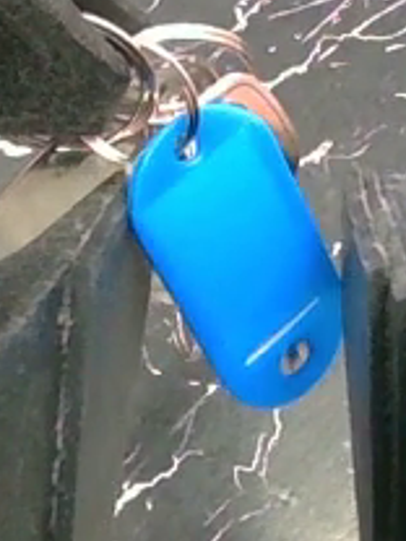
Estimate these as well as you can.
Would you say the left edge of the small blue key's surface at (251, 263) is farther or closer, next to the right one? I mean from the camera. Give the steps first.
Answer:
Normal (right, down, forward): [0.44, 0.39, -0.81]
Result: closer
